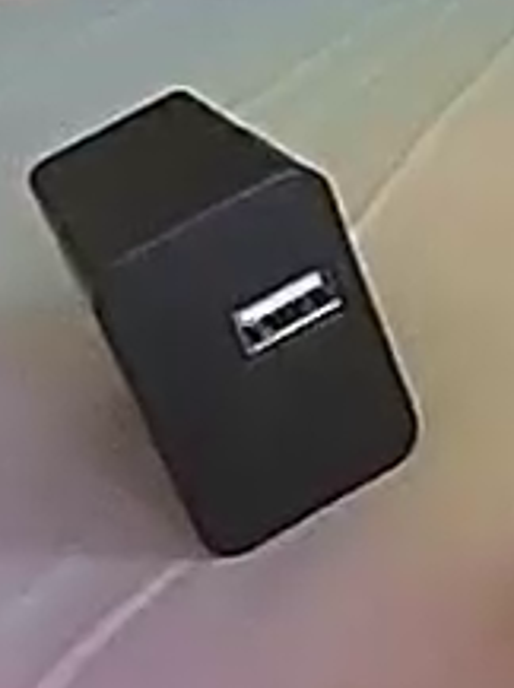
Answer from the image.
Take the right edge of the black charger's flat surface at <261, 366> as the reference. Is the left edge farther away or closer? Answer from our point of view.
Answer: closer
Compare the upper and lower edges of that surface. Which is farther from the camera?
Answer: the lower edge
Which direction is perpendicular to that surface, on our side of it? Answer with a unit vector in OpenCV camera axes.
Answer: (0.27, 0.29, -0.92)
